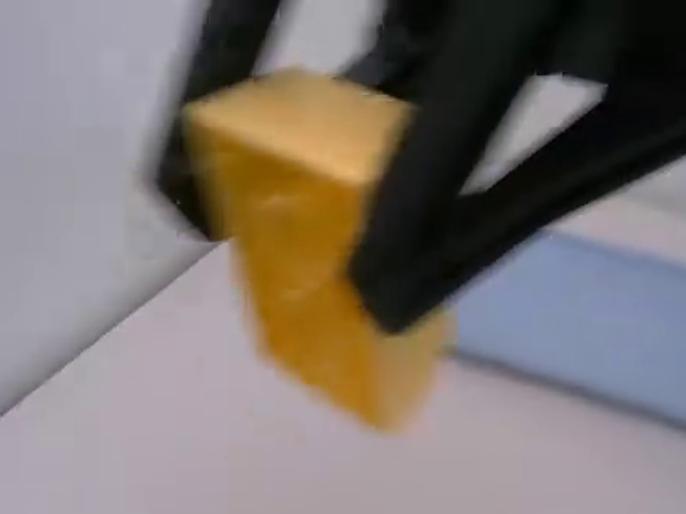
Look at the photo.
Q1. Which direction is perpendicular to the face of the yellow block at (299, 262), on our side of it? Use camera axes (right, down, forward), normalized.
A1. [-0.61, 0.45, -0.65]

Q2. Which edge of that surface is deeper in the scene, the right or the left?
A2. Left

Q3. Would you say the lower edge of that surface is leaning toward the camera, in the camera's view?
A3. No

